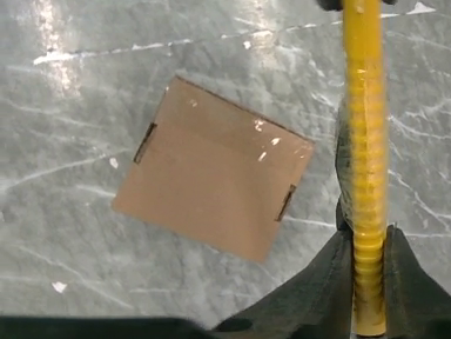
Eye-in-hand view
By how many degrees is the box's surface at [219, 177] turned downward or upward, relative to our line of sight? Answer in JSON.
{"direction": "down", "degrees": 5}
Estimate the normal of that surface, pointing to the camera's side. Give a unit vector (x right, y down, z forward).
(-0.01, 0.08, -1.00)
